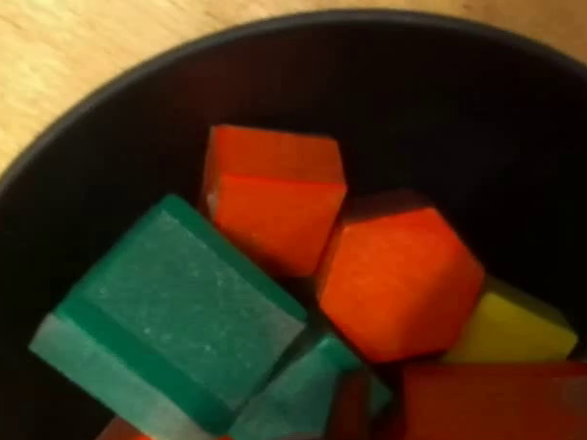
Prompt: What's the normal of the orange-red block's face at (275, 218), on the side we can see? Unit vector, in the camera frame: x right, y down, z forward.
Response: [0.10, 0.49, -0.87]

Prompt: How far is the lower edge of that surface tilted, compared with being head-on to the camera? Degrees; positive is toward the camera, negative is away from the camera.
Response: -29

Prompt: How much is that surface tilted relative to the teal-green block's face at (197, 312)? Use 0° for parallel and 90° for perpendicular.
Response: 23 degrees

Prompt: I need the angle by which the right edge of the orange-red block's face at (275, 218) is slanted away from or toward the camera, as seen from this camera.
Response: away by 5 degrees

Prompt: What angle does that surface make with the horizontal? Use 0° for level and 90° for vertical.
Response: 25 degrees

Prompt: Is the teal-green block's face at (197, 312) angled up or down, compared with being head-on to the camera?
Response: down

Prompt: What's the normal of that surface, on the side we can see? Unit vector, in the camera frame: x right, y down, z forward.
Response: [0.06, 0.10, -0.99]

